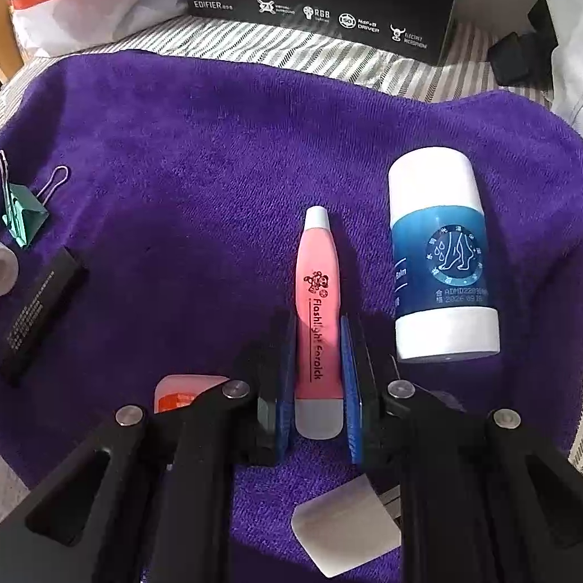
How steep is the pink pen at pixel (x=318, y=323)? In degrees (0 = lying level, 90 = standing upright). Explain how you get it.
Ends: upper (x=315, y=206); lower (x=321, y=439)
Axis, lower to upper (right, down, forward): [0.00, -0.96, 0.29]
Up: [-0.11, -0.27, -0.96]
Result: 1 degree
